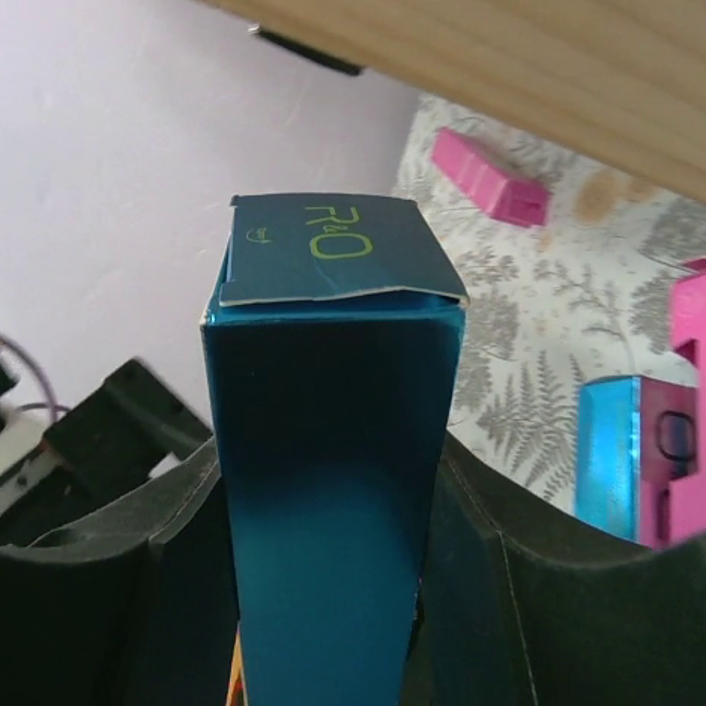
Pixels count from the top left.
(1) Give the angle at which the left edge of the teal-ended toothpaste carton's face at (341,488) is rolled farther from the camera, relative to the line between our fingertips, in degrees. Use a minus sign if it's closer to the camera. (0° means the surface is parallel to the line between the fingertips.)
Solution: -7
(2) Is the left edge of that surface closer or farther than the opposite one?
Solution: closer
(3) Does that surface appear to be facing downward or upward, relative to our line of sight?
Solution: downward
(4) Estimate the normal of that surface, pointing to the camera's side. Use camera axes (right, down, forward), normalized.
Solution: [0.13, 0.54, -0.83]
